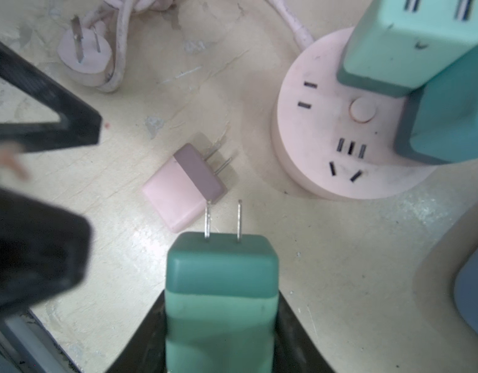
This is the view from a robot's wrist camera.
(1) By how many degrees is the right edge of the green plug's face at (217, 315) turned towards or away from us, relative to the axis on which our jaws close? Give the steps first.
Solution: Normal (right, down, forward): x=0.08, y=0.04, z=-1.00
Line between the fingertips: x=0.99, y=0.00, z=0.10
Result: 2° towards us
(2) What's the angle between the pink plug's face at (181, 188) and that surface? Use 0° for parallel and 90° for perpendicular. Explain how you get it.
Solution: Normal (right, down, forward): x=-0.05, y=-0.05, z=-1.00
Other normal: x=0.08, y=0.04, z=-1.00
Result: 9°
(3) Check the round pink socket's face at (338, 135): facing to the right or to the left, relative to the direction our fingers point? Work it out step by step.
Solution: Normal (right, down, forward): x=-0.03, y=-0.06, z=-1.00
Fingers: x=-0.09, y=-0.46, z=0.88
Result: to the left
